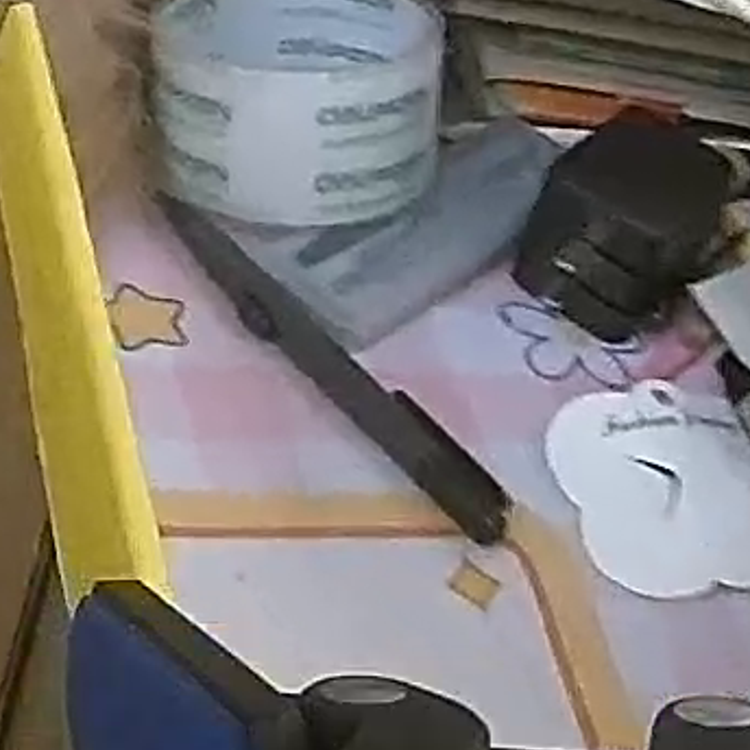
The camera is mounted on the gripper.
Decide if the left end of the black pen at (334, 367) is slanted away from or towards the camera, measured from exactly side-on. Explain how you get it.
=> Ends: left (157, 204); right (505, 534)
Axis, right to left (right, down, forward): [-0.68, -0.62, 0.40]
Result: away from the camera
